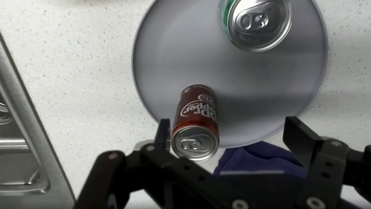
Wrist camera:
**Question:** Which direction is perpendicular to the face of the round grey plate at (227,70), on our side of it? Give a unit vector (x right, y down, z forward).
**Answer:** [-0.05, 0.48, -0.87]

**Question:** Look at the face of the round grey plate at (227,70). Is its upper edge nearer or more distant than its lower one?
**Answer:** Nearer.

